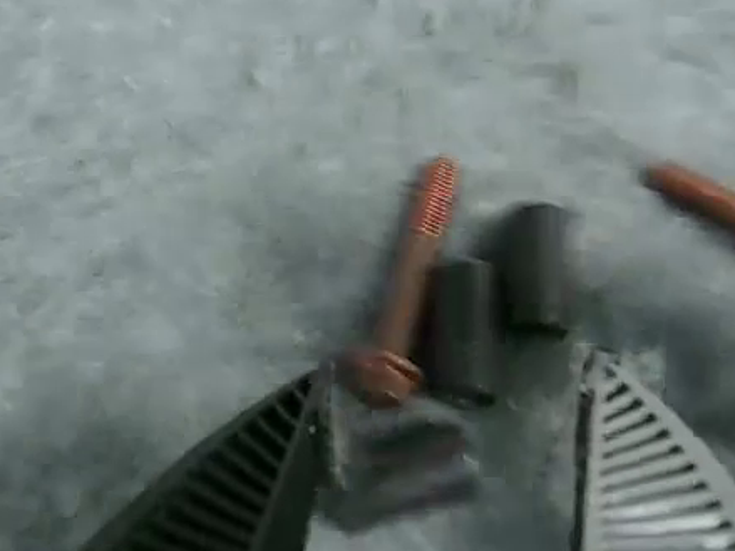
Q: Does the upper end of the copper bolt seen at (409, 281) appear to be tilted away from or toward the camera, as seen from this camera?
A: Away.
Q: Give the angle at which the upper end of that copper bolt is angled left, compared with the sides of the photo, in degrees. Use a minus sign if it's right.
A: -16
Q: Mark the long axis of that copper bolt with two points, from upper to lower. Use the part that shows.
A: (444, 157) and (374, 404)
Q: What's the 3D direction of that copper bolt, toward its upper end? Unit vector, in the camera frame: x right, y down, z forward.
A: x=0.26, y=-0.83, z=0.50
